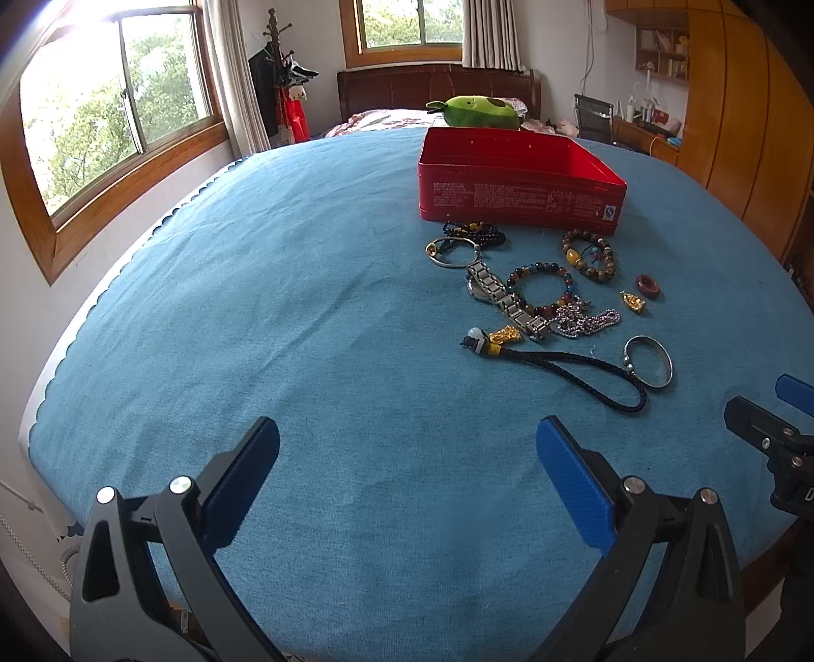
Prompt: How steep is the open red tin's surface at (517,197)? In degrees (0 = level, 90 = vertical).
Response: 88 degrees

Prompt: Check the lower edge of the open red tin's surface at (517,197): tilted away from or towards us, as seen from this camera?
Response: Away

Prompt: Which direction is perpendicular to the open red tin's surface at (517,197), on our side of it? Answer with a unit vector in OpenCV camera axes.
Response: (-0.11, 0.72, -0.68)

